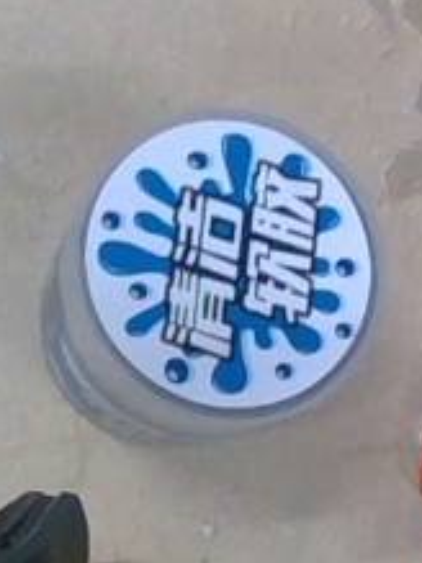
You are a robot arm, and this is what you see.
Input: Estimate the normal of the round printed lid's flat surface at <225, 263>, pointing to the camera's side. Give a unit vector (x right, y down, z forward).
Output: (0.22, -0.19, -0.96)
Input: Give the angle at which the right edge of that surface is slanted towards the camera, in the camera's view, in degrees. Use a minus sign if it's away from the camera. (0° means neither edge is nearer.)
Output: -14
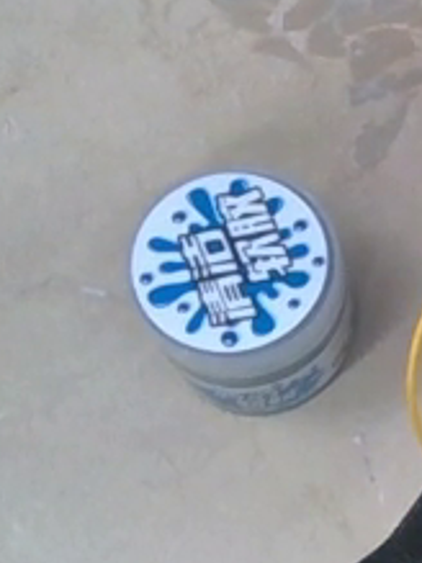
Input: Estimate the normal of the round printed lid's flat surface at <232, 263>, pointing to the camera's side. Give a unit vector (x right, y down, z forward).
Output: (-0.17, -0.33, -0.93)
